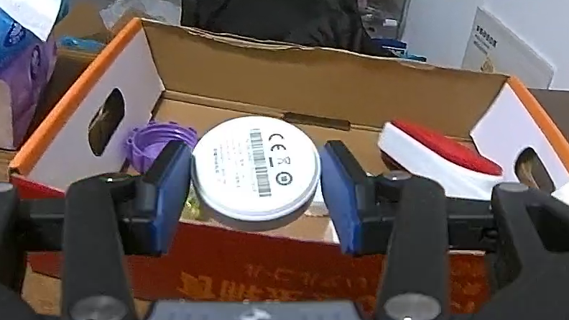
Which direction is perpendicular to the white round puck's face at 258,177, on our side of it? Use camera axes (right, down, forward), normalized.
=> [0.04, -0.54, -0.84]
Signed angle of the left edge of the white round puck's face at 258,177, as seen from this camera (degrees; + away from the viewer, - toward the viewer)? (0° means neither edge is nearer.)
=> 0
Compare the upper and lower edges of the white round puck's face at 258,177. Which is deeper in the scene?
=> the upper edge
